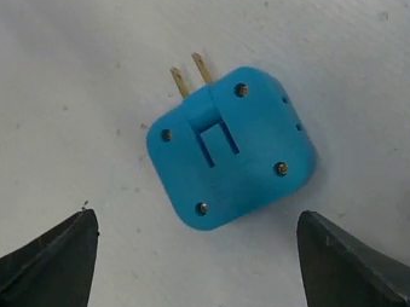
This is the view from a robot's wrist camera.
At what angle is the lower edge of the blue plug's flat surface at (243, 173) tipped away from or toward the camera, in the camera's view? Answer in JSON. {"direction": "away", "degrees": 7}
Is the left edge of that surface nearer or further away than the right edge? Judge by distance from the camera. further away
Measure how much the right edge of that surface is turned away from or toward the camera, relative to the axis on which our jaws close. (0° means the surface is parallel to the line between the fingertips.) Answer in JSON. {"direction": "toward", "degrees": 26}
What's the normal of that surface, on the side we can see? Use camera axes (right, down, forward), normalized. [-0.42, 0.07, -0.90]
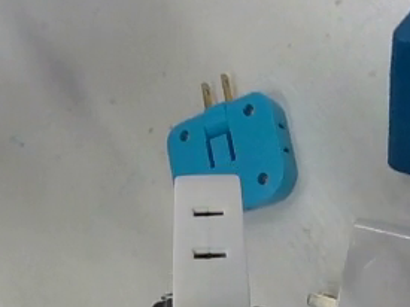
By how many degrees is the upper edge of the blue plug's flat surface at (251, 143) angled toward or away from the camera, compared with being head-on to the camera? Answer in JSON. {"direction": "away", "degrees": 13}
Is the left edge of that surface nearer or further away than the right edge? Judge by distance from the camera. further away
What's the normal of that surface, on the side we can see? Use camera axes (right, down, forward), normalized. [-0.54, -0.18, -0.82]
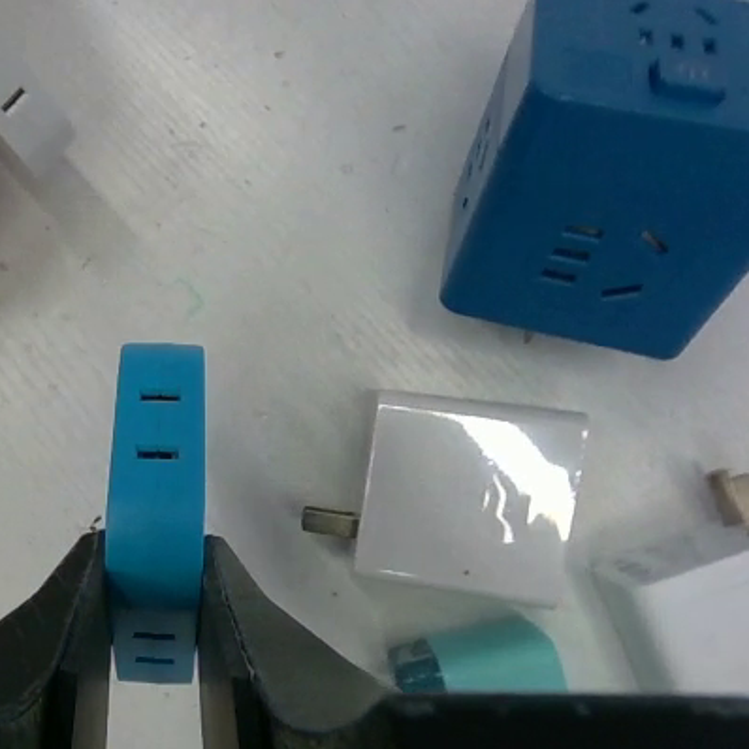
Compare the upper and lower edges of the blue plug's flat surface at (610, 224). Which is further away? the lower edge
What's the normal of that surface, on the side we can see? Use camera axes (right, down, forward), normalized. [-0.14, 0.68, -0.72]
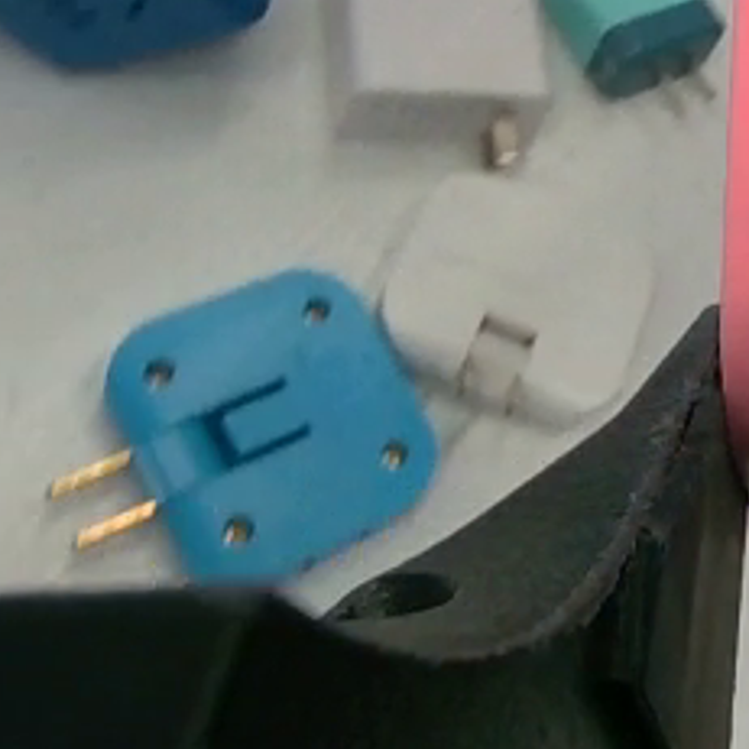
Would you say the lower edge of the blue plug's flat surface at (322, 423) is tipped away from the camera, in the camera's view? no
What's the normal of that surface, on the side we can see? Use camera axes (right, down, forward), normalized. [0.17, -0.35, -0.92]
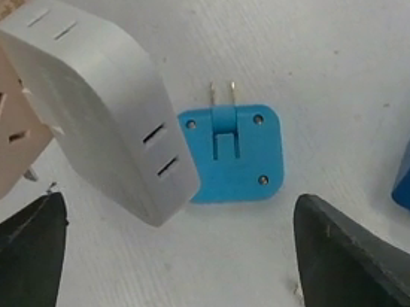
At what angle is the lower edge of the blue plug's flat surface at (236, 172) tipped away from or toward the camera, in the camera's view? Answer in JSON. {"direction": "toward", "degrees": 7}
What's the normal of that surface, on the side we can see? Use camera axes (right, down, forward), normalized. [-0.10, -0.15, -0.98]
